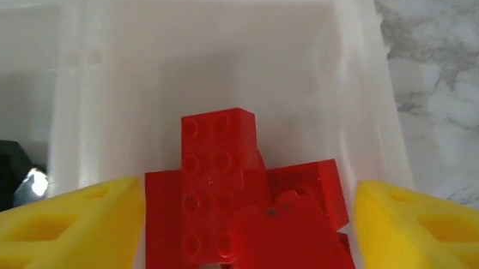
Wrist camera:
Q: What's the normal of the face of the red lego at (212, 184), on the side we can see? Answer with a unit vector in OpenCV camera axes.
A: (-0.14, -0.13, -0.98)
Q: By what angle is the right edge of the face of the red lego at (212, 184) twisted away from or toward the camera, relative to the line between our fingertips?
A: 6° toward.
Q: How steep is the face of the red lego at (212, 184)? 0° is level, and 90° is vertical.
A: 6°.
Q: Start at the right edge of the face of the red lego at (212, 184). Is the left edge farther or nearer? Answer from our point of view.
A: Farther.
